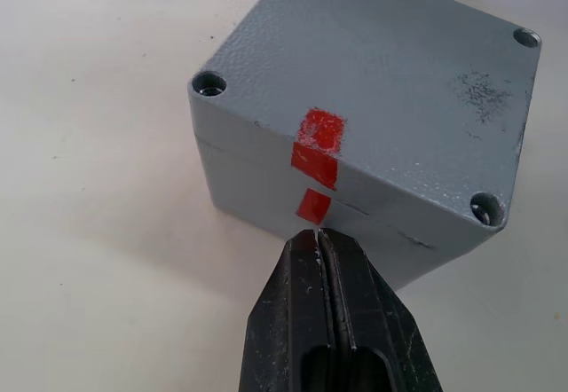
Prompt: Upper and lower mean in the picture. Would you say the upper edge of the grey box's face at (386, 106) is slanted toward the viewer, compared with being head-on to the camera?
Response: nope

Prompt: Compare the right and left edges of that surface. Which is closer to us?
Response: the left edge

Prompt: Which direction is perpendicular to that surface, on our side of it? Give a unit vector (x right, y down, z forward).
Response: (0.12, -0.47, -0.88)

